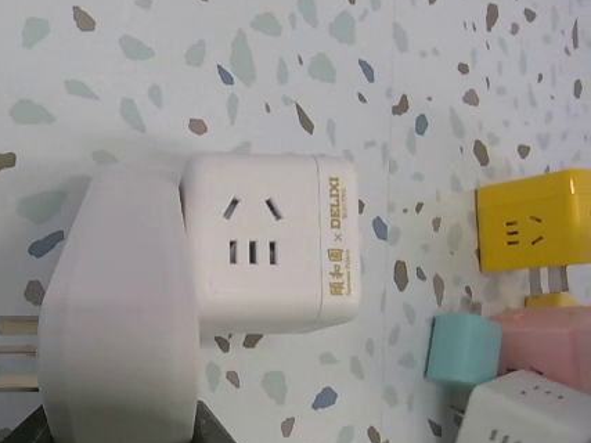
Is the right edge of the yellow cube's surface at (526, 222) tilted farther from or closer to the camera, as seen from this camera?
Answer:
closer to the camera
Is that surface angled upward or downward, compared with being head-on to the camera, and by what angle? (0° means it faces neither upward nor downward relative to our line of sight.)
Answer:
0 degrees
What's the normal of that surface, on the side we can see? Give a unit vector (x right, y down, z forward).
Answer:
x=-0.68, y=0.01, z=-0.73
